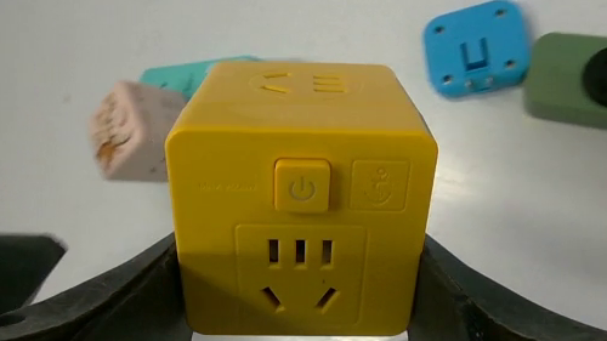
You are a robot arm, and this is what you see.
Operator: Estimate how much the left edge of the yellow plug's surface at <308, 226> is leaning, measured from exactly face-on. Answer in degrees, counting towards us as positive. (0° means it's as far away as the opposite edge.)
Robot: 1
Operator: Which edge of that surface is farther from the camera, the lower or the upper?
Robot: Lower
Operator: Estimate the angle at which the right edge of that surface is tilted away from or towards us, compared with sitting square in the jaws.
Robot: Away by 2 degrees
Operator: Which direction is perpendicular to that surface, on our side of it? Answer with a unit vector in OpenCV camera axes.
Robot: [0.00, 0.42, -0.91]
